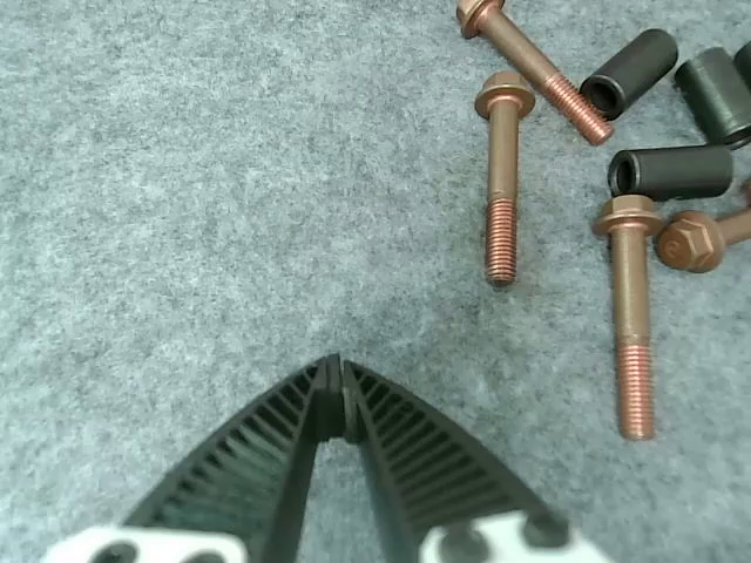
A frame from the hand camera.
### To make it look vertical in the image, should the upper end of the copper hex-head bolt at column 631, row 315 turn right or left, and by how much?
Turn it 2° right.

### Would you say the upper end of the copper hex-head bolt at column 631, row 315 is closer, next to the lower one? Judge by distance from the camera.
Nope.

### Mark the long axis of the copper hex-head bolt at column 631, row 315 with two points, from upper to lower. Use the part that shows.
column 627, row 195 and column 636, row 439

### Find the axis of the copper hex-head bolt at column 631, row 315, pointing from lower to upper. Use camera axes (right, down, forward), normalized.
(0.09, -0.96, 0.27)

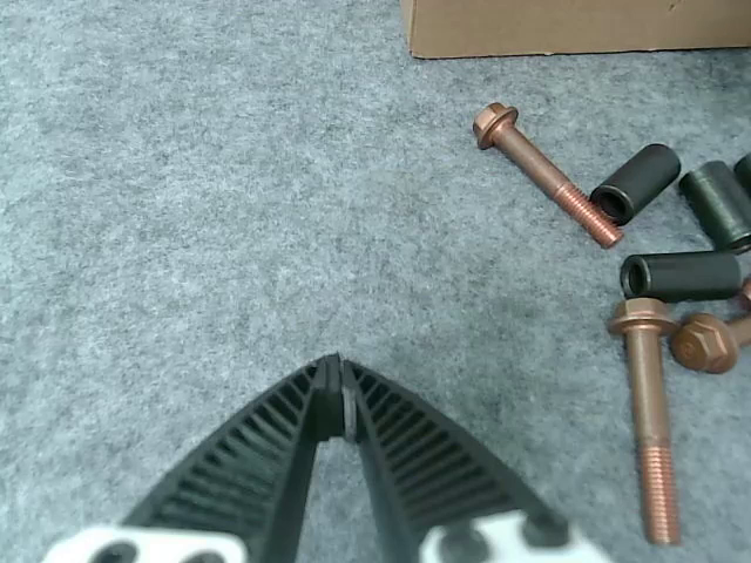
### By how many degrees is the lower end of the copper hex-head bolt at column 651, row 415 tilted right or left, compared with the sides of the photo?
6° right.

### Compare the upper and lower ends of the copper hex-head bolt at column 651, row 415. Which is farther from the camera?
Upper.

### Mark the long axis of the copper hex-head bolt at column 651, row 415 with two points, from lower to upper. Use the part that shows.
column 663, row 544 and column 638, row 298

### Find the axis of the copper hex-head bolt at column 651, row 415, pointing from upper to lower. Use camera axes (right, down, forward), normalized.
(-0.11, 0.91, -0.41)

